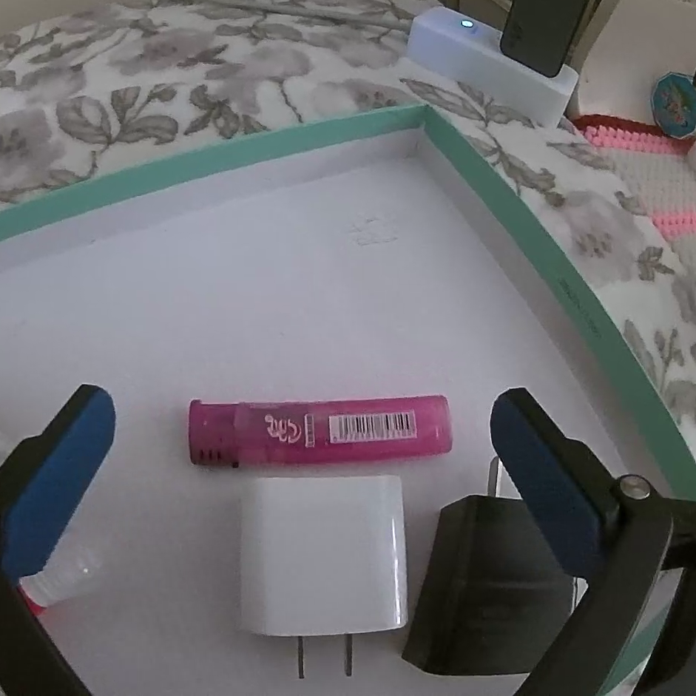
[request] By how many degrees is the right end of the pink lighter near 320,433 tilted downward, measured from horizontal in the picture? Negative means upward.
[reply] -2
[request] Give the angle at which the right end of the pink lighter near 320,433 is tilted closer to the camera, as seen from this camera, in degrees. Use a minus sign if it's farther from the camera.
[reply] -5
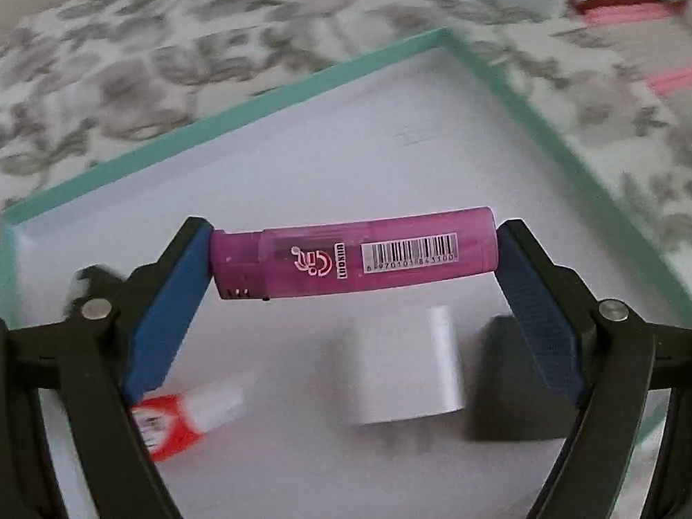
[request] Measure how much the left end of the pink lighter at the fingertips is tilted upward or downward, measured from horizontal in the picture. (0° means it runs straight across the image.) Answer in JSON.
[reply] {"direction": "down", "degrees": 6}
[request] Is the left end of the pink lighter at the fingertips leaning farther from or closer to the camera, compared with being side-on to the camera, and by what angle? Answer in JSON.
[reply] {"direction": "farther", "degrees": 1}
